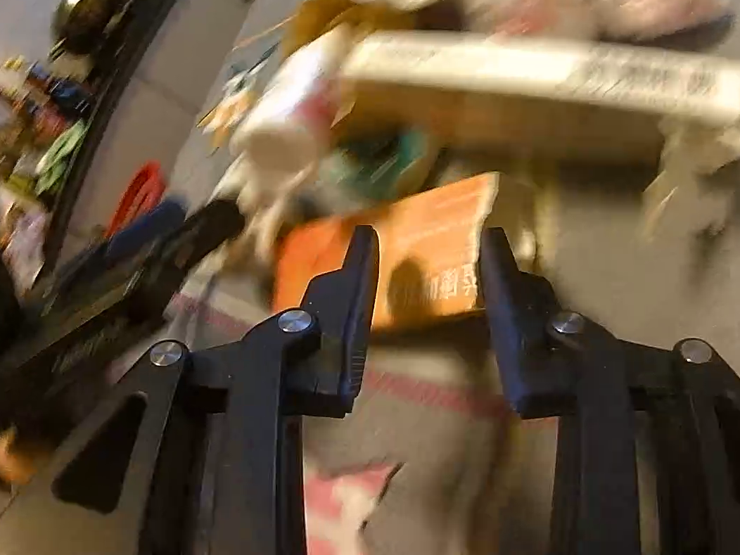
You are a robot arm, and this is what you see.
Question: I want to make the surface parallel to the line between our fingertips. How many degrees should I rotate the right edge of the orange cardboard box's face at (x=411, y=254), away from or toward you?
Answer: turn it 34 degrees away from me

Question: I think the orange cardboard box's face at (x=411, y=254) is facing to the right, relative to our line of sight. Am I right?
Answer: no

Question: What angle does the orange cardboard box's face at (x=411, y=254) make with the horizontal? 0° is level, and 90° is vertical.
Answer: 0 degrees

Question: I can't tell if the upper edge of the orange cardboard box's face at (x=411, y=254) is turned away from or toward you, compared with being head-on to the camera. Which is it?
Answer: away from me

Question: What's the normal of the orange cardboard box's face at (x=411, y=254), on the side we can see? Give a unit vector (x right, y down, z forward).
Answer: x=-0.65, y=-0.24, z=-0.72

